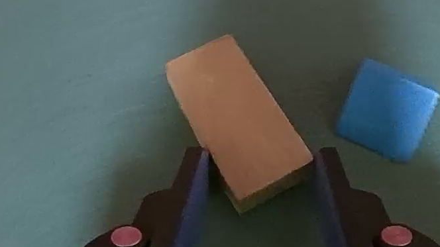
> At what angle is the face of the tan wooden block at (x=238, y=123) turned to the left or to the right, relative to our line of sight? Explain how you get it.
Normal (right, down, forward): [-0.18, -0.45, -0.88]
Result: 9° left.
